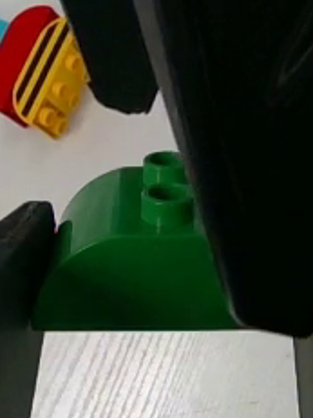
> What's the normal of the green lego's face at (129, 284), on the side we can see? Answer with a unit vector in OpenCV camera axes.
[-0.02, 0.48, -0.88]
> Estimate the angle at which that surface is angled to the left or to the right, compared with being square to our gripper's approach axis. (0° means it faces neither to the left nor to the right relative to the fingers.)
To the right by 2 degrees
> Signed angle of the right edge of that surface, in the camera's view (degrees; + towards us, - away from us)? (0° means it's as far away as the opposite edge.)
4
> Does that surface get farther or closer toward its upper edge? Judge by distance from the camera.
Closer
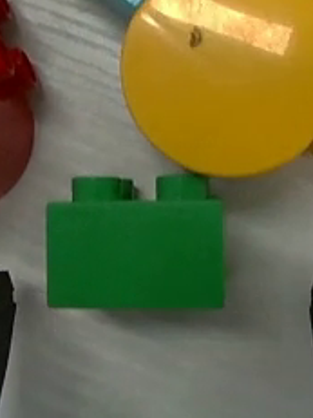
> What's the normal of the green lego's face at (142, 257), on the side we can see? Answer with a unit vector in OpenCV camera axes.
[-0.11, 0.04, -0.99]
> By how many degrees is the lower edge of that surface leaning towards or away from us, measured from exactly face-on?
Away from us by 6 degrees
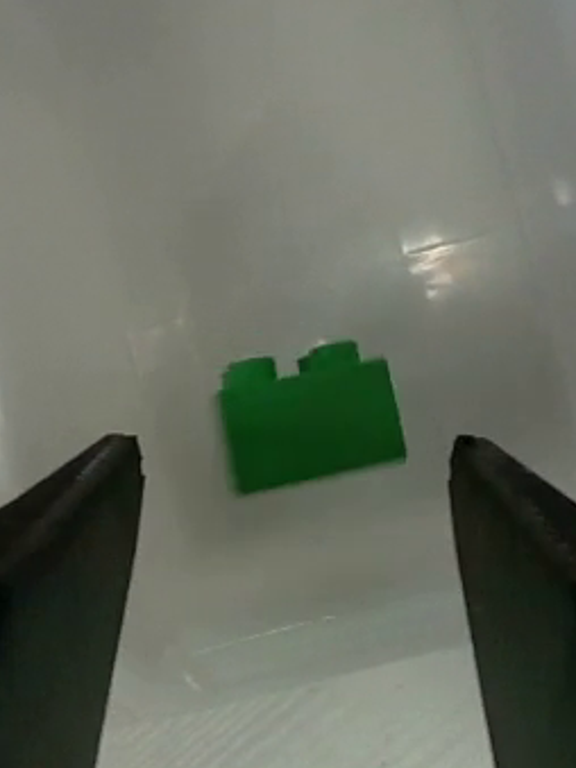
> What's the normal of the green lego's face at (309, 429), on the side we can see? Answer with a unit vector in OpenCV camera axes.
[-0.02, 0.12, -0.99]
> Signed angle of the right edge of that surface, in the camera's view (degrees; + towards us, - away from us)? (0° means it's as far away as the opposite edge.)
0
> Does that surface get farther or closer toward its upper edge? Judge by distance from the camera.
Closer
